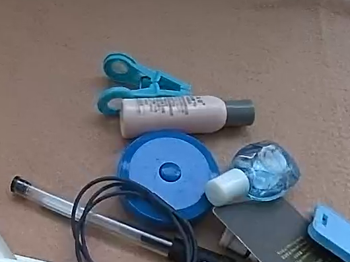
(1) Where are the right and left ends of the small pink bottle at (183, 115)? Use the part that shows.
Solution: (255, 114) and (112, 117)
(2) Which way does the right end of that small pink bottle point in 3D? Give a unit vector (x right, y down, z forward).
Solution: (0.96, -0.03, 0.28)
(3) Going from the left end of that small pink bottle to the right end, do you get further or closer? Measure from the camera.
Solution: further
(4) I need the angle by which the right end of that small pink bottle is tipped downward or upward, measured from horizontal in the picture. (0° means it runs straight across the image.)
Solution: up by 1 degree
